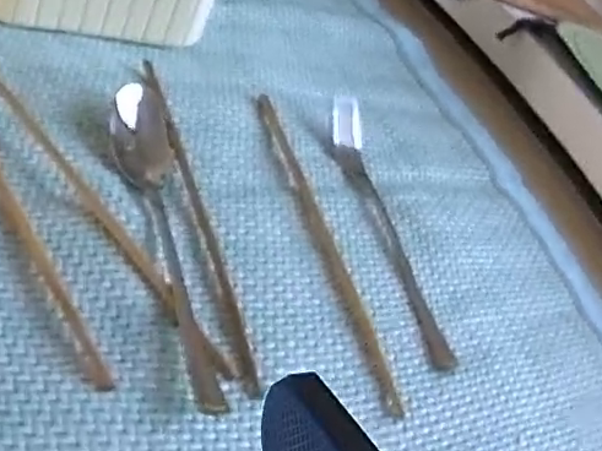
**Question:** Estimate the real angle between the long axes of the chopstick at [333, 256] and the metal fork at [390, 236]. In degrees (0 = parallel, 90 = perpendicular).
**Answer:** 4°

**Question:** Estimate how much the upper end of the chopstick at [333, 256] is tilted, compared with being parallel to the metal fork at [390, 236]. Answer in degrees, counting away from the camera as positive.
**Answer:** -3

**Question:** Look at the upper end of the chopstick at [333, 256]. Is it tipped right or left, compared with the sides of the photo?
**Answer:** left

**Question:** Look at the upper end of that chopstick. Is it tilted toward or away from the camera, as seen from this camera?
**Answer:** away

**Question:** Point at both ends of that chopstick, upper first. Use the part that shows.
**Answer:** [255, 98] and [399, 419]

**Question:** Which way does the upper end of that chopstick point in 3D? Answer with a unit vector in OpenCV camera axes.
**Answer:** [-0.34, -0.72, 0.60]

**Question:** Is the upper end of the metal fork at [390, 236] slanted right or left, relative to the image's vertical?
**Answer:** left

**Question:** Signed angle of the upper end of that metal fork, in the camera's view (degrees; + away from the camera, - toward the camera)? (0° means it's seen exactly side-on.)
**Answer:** 37

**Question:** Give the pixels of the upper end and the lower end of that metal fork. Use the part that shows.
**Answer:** [324, 104] and [446, 372]

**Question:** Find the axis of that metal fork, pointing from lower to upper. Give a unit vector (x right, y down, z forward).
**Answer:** [-0.29, -0.72, 0.64]

